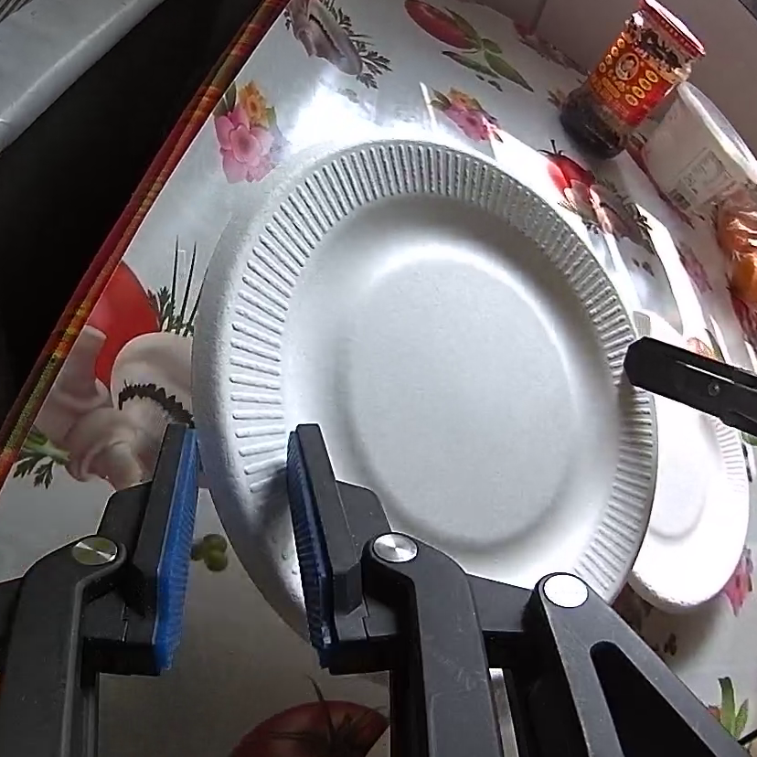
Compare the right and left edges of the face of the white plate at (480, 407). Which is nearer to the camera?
left

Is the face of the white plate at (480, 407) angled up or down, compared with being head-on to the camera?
up

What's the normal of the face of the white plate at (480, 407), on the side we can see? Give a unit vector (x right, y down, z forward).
[0.48, -0.26, -0.84]

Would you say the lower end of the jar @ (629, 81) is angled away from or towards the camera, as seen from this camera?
away

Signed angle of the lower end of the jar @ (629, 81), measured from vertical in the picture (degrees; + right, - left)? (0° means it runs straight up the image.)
-38

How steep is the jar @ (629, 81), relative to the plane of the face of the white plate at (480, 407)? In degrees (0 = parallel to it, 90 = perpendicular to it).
80°

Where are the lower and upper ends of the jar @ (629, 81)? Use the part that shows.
(578, 143) and (677, 18)

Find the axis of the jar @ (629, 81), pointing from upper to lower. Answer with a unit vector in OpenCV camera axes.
[-0.46, 0.41, 0.78]

